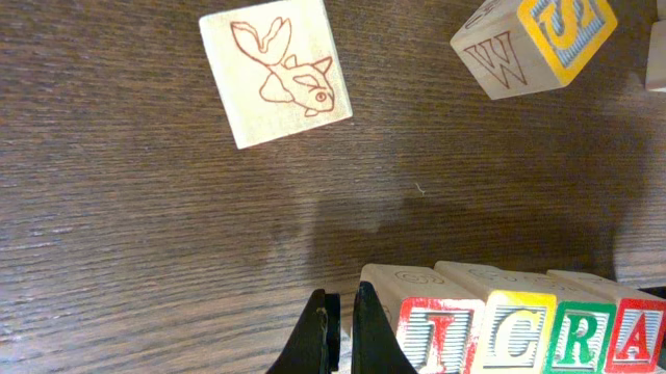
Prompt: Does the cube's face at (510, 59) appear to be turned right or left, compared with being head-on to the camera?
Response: left

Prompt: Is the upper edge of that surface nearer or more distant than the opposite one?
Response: nearer

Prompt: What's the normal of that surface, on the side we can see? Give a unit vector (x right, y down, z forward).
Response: x=-0.68, y=0.72, z=-0.12

